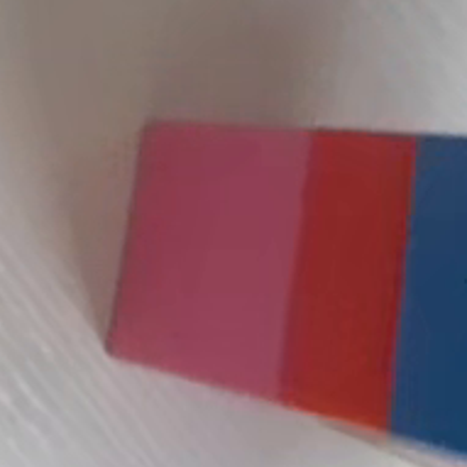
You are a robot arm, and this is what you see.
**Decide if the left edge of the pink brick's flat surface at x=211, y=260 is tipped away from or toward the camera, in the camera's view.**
away from the camera

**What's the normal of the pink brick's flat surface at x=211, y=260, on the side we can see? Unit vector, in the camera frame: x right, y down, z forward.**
x=-0.80, y=-0.14, z=-0.59

